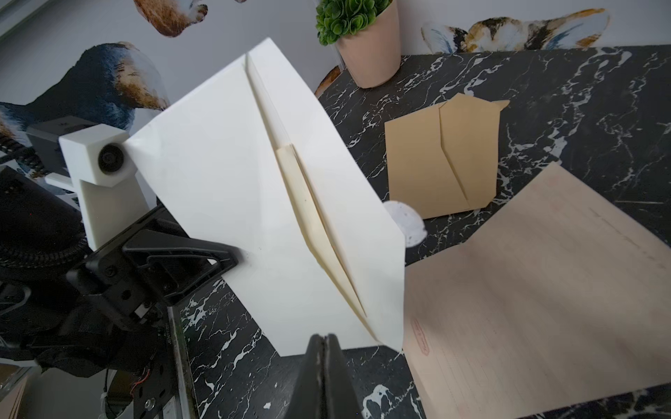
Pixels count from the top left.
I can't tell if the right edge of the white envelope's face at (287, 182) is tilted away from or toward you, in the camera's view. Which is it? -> toward
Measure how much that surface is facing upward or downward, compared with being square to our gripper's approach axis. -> 0 degrees
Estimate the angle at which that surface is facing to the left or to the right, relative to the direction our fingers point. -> 7 degrees left
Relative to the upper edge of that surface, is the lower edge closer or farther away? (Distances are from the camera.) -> farther away
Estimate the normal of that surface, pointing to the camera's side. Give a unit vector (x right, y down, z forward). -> (-0.09, 0.43, -0.90)
